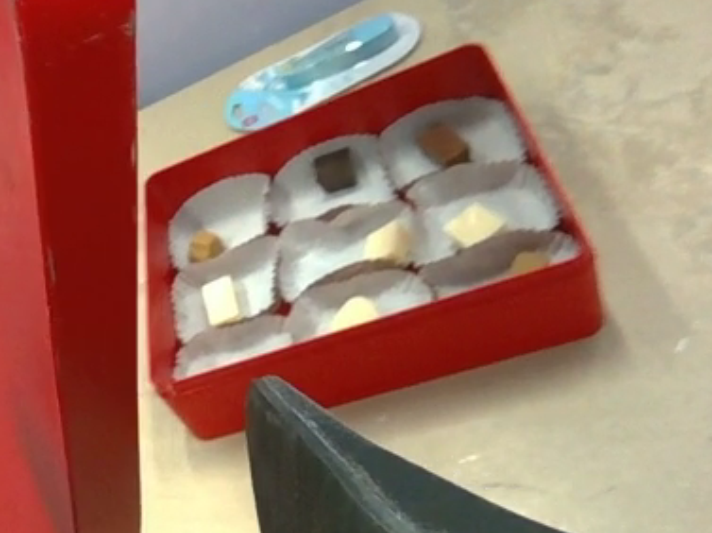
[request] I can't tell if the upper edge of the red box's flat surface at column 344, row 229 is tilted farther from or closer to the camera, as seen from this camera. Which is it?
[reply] Farther from the camera.
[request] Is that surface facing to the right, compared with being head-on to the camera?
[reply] Nope.
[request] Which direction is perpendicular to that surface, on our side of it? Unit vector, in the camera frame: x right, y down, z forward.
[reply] [-0.28, -0.61, -0.74]
